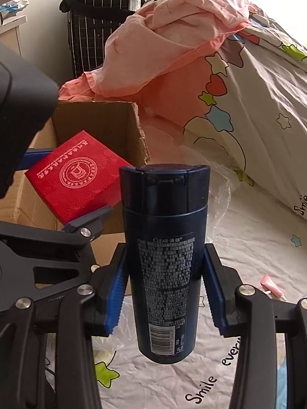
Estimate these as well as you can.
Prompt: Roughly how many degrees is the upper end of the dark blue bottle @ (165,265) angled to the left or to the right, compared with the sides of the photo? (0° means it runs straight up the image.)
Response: 2° left.

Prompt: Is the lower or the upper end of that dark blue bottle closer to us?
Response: Upper.

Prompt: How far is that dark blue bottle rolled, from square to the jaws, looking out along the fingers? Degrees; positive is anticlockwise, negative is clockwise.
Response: 2

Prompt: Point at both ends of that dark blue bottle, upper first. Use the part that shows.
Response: (163,164) and (168,363)

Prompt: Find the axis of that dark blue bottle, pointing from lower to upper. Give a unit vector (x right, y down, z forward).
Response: [-0.03, -0.98, -0.21]

